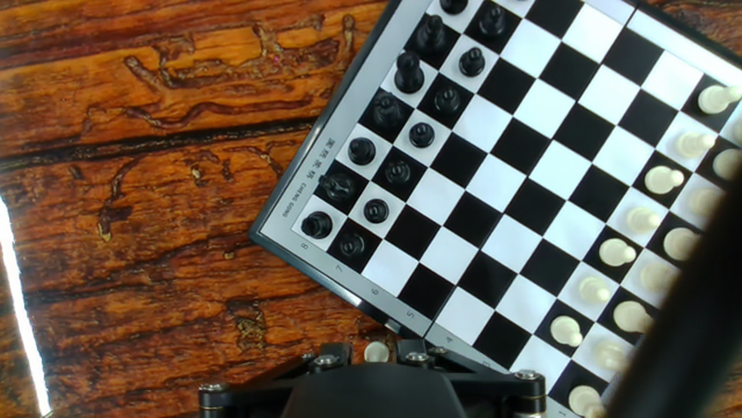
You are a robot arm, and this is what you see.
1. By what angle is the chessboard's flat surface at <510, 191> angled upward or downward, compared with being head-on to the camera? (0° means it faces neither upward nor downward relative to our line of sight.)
2° upward
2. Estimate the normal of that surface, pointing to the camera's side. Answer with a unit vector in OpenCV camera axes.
(-0.10, -0.01, -1.00)
